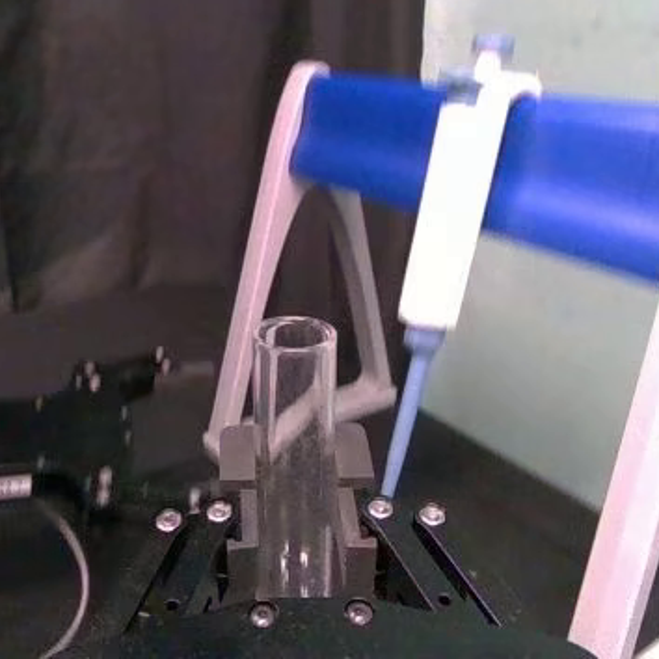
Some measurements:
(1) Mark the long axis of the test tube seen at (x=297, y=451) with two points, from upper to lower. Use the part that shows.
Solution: (x=298, y=317) and (x=295, y=599)
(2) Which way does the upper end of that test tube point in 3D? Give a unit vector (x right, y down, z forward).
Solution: [0.02, -0.98, -0.19]
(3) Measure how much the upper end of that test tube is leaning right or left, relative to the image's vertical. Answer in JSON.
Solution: {"direction": "right", "degrees": 1}
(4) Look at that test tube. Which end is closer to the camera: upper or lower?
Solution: upper
